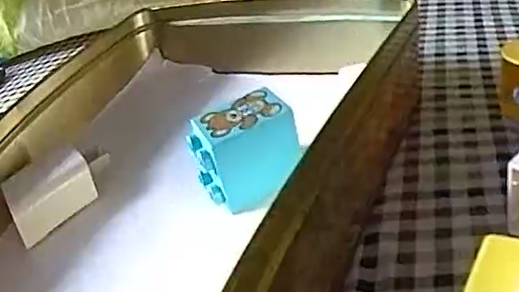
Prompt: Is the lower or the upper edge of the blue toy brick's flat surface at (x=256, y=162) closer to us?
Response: Upper.

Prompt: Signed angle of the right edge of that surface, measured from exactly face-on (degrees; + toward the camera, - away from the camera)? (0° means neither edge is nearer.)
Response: -22

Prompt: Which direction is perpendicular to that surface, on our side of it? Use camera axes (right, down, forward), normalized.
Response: (0.36, 0.29, -0.89)

